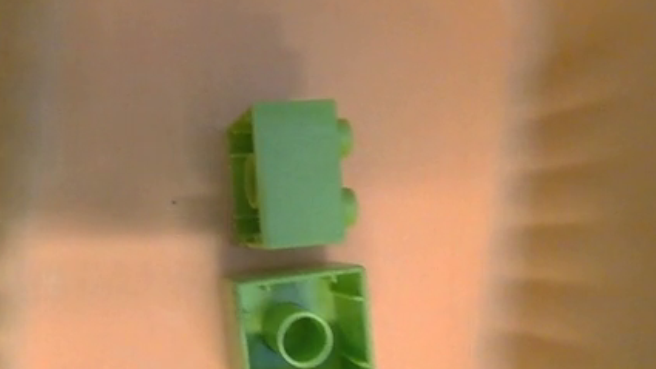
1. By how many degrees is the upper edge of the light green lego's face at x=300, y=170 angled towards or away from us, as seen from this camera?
6 degrees away from us.
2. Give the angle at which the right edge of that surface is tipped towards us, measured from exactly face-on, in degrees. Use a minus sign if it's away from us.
-15
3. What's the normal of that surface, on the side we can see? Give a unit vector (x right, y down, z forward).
x=0.31, y=-0.08, z=-0.95
